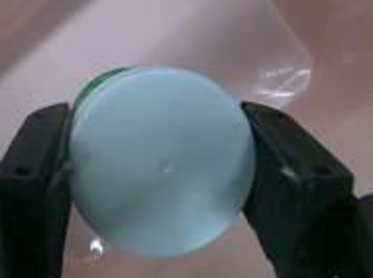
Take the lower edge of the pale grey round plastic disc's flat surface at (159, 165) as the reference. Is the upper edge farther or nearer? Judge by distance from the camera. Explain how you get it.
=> Normal (right, down, forward): (0.21, 0.14, -0.97)
Result: nearer
